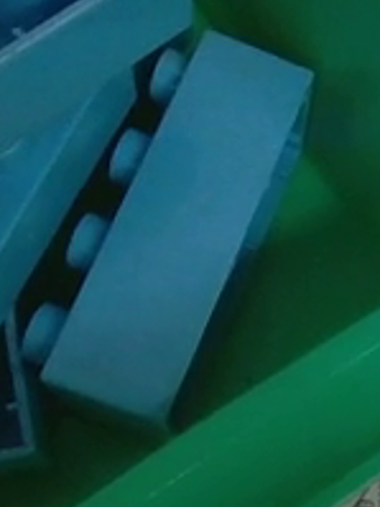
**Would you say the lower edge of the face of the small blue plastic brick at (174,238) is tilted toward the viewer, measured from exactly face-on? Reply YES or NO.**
YES

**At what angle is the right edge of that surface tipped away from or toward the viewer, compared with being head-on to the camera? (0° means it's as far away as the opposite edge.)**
Toward by 2 degrees.

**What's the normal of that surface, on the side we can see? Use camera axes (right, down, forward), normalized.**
(-0.03, -0.30, -0.95)

